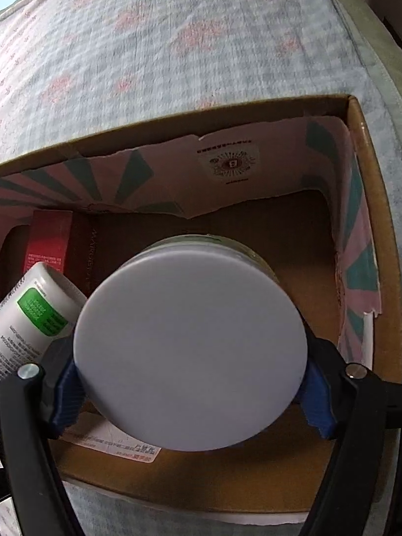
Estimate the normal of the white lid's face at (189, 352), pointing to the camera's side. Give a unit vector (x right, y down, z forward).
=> (-0.03, 0.19, -0.98)
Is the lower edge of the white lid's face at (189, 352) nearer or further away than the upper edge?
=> further away
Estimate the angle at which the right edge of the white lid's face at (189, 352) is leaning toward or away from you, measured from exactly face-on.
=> toward me by 4 degrees
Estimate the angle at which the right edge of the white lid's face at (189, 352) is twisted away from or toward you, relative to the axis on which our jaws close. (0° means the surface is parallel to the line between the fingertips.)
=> toward me by 4 degrees
